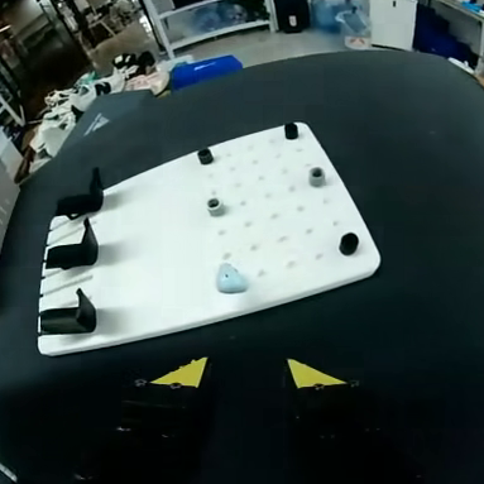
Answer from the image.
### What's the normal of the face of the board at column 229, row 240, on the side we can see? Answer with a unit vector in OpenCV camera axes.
[-0.21, -0.46, -0.86]

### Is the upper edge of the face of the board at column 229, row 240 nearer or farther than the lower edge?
Farther.

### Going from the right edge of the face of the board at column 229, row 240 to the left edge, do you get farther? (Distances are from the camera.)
Yep.

